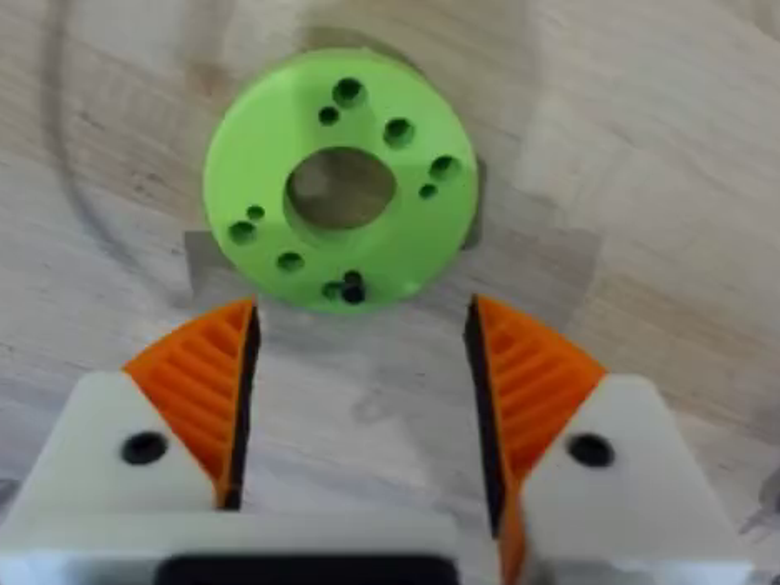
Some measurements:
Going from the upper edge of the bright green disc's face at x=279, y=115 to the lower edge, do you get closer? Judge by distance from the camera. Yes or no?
no

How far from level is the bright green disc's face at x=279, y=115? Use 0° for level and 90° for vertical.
0°

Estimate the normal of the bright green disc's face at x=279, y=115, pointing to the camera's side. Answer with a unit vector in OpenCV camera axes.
(0.07, 0.53, -0.84)

